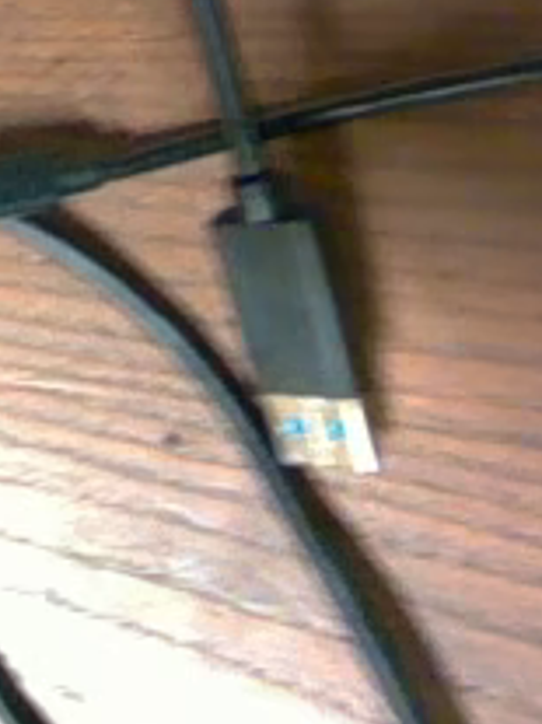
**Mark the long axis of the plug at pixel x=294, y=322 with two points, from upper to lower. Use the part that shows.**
x=255, y=177 and x=336, y=475

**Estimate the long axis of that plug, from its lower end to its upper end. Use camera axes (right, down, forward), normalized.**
(-0.21, -0.96, -0.19)

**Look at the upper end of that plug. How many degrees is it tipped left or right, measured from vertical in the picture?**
Left by 15°

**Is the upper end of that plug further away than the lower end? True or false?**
False

